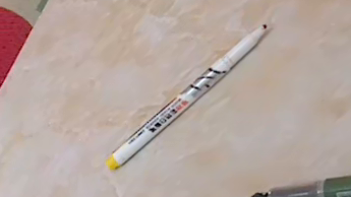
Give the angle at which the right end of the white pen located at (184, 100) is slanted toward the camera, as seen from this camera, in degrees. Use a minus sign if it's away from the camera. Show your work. Ends: right (269, 26); left (107, 167)
Axis, left to right (right, down, forward): x=0.77, y=-0.63, z=-0.09
Result: 5
